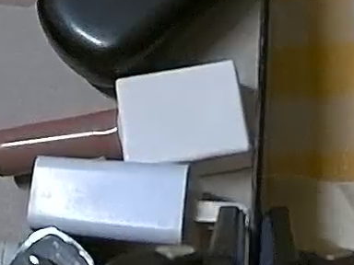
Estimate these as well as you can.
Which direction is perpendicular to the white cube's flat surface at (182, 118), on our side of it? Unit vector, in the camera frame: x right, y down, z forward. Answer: [-0.15, -0.32, -0.94]
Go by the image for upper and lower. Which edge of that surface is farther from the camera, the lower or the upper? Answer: The upper edge.
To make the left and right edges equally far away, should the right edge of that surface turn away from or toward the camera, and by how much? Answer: Turn it away from the camera by 9 degrees.
